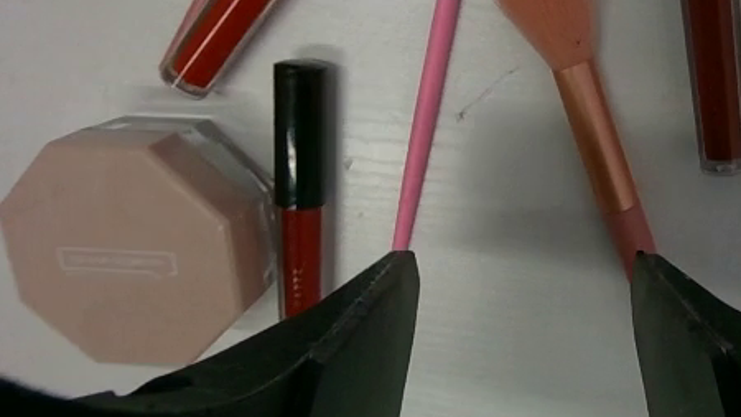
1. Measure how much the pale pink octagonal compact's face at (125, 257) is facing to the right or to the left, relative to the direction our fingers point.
5° left
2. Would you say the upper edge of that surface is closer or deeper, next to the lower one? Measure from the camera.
closer
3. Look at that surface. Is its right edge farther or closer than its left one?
closer
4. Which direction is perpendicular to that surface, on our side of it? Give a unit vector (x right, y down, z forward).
(-0.30, 0.37, -0.88)
